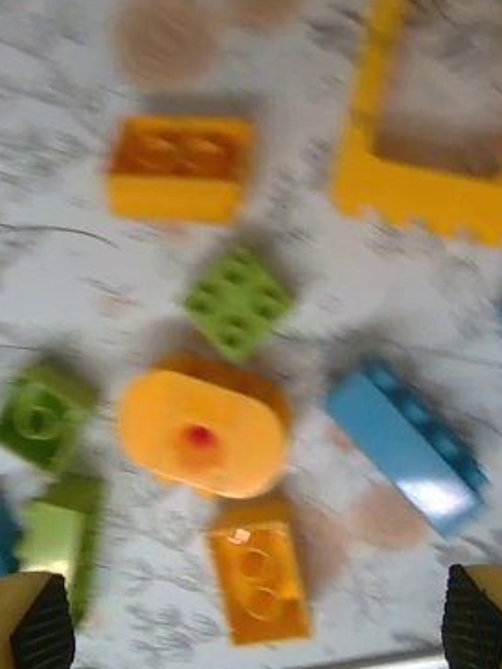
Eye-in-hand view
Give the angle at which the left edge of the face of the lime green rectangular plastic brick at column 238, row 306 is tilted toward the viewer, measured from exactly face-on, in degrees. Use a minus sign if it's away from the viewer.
-8
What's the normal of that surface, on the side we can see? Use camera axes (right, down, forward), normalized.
[-0.12, 0.16, -0.98]
